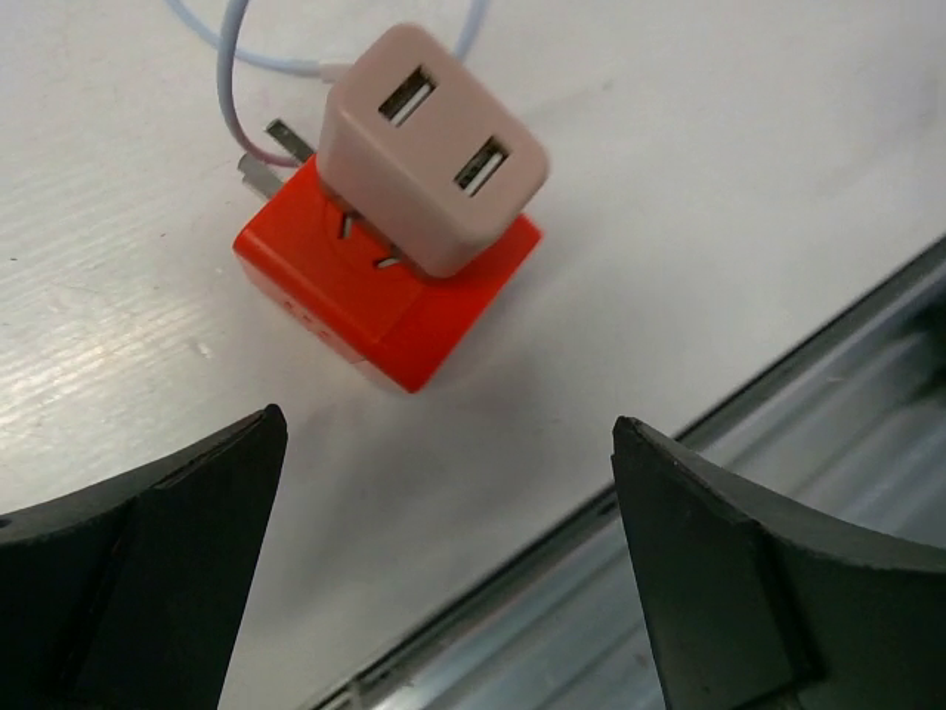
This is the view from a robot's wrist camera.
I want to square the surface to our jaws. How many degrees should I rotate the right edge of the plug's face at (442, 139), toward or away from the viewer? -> Turn it 16 degrees toward the viewer
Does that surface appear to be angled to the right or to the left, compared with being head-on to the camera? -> To the right
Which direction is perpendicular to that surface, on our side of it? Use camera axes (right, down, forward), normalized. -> (0.27, -0.01, -0.96)
